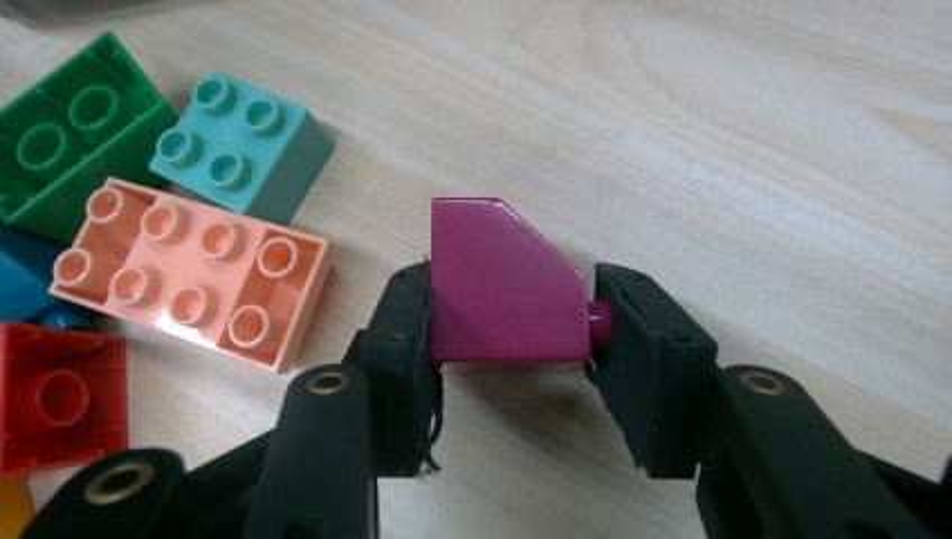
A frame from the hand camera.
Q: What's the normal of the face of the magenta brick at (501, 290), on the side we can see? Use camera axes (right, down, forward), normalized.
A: x=-0.05, y=-0.27, z=-0.96
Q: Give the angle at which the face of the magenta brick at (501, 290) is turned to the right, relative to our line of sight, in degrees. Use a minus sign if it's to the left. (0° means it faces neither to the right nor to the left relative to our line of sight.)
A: 0
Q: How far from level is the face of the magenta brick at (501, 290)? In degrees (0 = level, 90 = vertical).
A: 4 degrees
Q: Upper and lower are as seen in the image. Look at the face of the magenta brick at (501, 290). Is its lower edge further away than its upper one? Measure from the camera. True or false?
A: false
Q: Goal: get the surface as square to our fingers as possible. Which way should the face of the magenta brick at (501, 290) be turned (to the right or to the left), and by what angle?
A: turn it 4 degrees to the right
